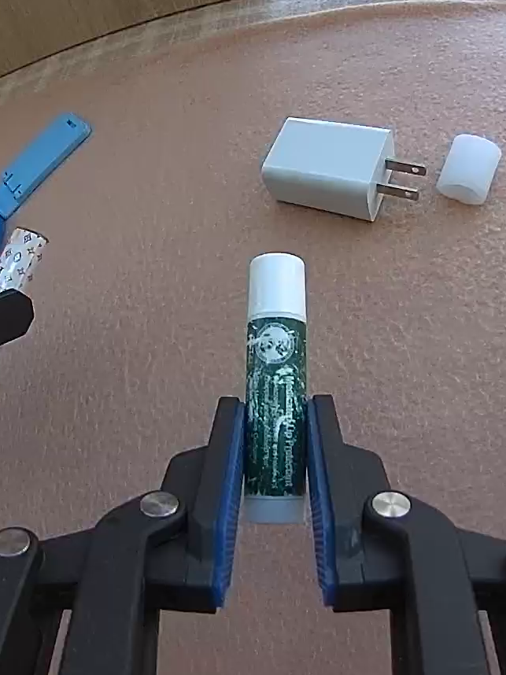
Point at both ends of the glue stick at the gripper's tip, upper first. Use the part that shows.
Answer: <276, 253> and <276, 522>
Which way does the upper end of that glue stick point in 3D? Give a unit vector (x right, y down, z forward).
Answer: x=0.02, y=-0.91, z=0.41
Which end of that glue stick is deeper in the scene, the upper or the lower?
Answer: upper
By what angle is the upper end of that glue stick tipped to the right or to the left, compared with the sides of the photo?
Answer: 0°
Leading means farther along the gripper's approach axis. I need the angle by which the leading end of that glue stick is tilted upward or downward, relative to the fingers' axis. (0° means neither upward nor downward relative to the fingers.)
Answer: up by 45°
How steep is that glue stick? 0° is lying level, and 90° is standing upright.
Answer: 4°
